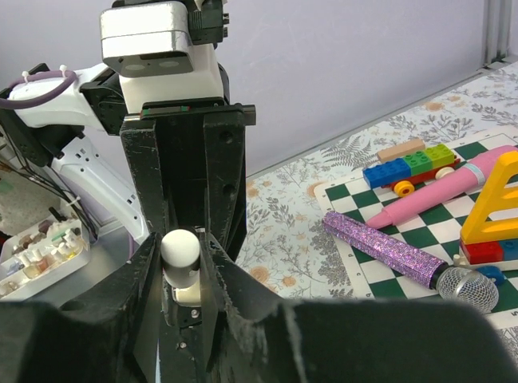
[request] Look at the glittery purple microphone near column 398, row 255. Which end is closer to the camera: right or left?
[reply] right
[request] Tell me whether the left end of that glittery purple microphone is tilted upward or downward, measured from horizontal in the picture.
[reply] up
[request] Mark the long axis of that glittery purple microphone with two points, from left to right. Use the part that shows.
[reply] column 323, row 217 and column 495, row 304
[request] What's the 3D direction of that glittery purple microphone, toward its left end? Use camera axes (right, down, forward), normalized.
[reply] x=-0.58, y=-0.31, z=0.75
